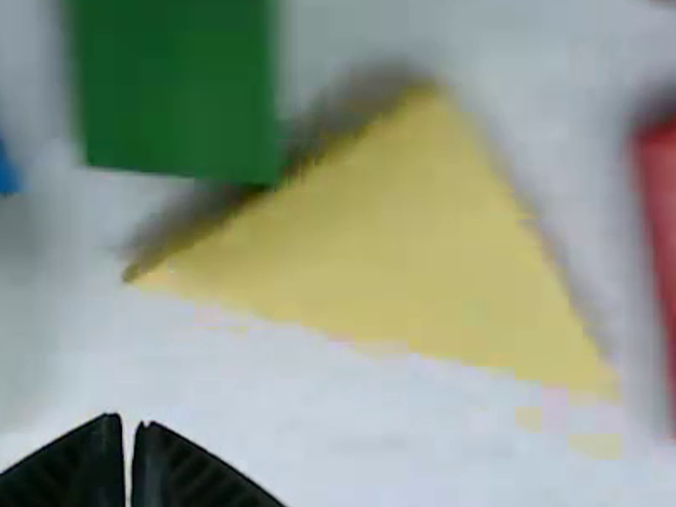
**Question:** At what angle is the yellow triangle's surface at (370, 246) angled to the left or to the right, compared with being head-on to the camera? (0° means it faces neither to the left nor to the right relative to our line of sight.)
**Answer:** 9° to the right

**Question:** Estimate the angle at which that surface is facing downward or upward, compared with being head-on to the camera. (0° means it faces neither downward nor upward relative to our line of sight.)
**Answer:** 19° downward

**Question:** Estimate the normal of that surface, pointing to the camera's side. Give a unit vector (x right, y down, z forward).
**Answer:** (0.11, 0.33, -0.94)

